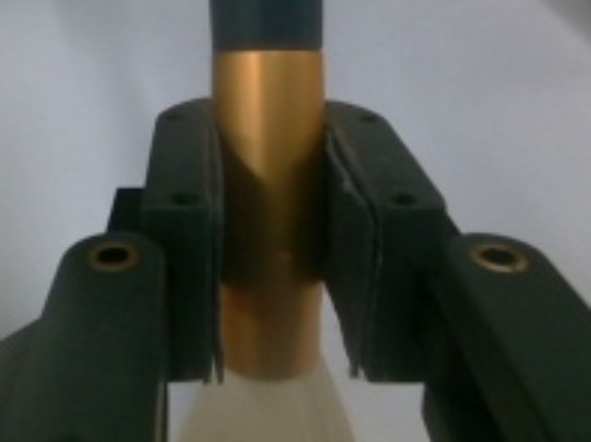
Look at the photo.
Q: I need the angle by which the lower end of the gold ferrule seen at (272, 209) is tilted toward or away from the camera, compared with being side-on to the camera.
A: 22 degrees away.
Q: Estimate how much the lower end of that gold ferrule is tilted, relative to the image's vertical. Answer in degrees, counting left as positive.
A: -1
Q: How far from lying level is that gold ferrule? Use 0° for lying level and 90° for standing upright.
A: 52 degrees.
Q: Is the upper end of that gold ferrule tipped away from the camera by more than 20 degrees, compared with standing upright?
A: Yes.
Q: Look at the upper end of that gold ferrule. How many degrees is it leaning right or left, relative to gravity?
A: 7 degrees right.
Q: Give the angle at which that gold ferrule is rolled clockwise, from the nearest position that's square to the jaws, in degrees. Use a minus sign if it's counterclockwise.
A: -2
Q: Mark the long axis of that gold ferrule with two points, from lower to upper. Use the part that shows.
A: (274, 377) and (270, 51)
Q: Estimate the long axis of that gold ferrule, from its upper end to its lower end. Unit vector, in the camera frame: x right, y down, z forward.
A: x=-0.01, y=0.93, z=0.37
